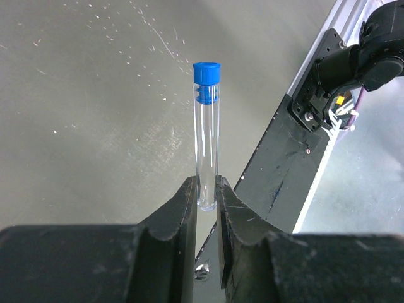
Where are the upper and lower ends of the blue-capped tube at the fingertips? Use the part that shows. (206, 62) and (207, 210)
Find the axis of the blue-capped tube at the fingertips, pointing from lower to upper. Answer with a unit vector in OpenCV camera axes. (-0.01, -0.87, -0.50)
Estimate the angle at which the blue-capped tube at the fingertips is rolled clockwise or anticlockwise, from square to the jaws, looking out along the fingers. Clockwise by 1°
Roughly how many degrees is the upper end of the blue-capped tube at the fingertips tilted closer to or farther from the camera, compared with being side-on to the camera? Closer to the camera by 29°
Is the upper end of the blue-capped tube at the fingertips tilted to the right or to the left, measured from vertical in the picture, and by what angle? 0°
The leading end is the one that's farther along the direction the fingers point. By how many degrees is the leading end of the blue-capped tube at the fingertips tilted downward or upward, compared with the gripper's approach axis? Upward by 70°
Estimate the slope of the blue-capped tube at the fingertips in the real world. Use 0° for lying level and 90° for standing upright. 31°
